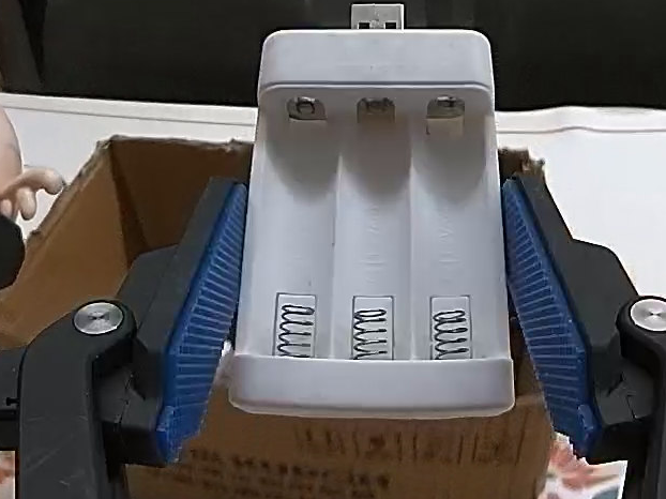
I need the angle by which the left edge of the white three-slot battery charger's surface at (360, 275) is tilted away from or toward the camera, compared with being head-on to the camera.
3 degrees away
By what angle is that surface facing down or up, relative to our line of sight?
16 degrees up
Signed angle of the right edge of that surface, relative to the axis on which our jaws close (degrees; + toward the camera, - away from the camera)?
2
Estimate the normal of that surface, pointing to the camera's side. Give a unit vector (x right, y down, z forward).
(-0.08, -0.31, -0.95)
